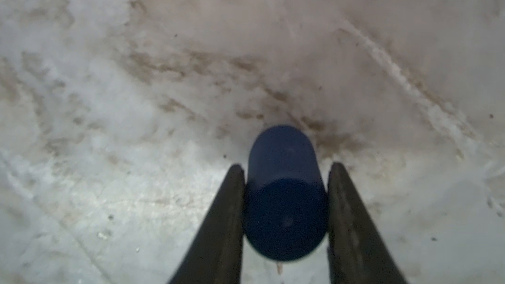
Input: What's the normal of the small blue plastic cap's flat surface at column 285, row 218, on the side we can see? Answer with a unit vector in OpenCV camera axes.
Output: x=-0.05, y=0.45, z=-0.89
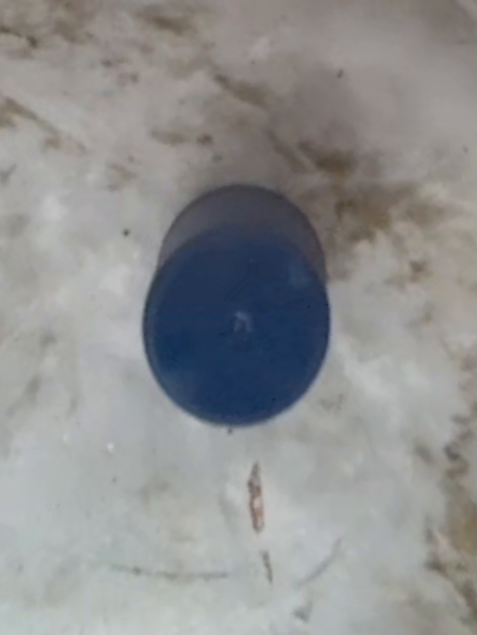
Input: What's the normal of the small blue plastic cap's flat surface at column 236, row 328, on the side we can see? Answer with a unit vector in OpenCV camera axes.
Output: x=-0.04, y=0.24, z=-0.97
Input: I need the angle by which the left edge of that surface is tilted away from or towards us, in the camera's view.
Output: Away from us by 2°
